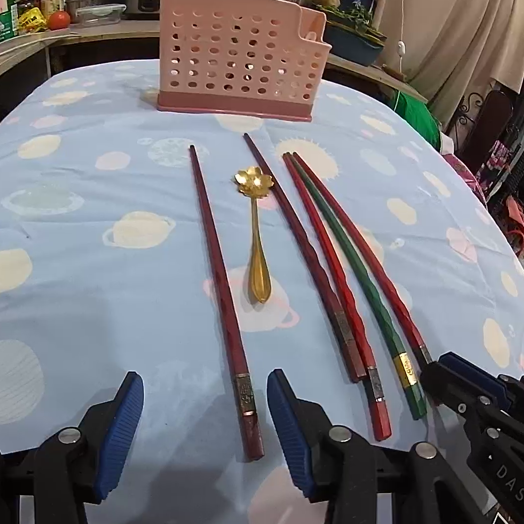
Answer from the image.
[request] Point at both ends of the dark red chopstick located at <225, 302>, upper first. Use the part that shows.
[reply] <191, 145> and <256, 459>
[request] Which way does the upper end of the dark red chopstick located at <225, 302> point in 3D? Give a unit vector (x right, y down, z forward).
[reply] [-0.25, -0.78, 0.58]
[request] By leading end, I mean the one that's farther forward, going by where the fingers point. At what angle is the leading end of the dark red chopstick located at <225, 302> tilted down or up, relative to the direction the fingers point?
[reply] up by 42 degrees
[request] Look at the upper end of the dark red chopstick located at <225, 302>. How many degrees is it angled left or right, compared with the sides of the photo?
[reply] left by 12 degrees
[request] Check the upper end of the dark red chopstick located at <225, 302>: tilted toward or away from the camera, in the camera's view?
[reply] away from the camera
